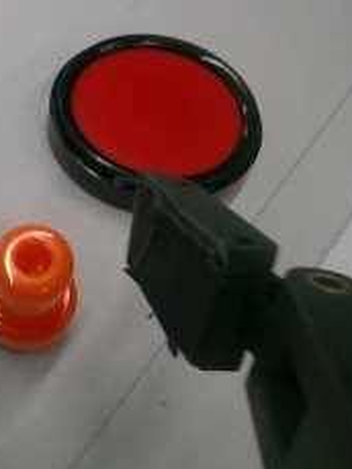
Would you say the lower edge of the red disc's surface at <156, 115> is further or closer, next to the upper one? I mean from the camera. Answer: closer
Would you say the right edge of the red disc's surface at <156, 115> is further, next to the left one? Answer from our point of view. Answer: yes
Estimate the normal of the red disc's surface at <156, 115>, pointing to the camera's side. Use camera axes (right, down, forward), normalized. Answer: [0.35, -0.45, -0.83]
